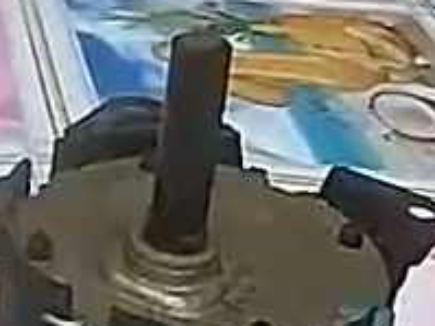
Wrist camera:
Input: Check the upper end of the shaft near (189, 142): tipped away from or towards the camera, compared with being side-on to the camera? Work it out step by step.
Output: Ends: upper (205, 30); lower (172, 253)
Axis, lower to upper (right, down, forward): [0.16, -0.96, -0.24]
Result: towards
